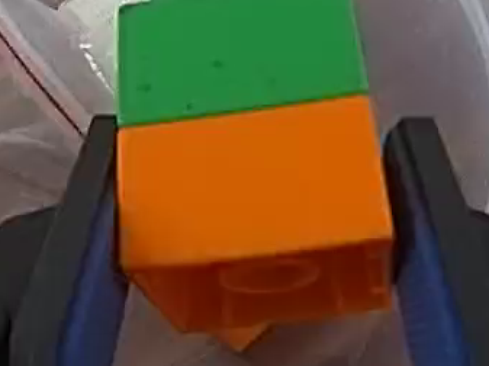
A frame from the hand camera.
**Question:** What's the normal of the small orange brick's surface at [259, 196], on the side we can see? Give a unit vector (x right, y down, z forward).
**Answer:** (-0.13, -0.36, -0.93)

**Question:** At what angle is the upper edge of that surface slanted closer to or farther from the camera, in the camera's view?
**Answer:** 20° farther.

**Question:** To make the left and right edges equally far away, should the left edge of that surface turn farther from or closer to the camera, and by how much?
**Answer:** Turn it 7° closer to the camera.

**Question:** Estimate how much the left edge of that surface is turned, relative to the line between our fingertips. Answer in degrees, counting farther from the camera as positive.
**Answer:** 7

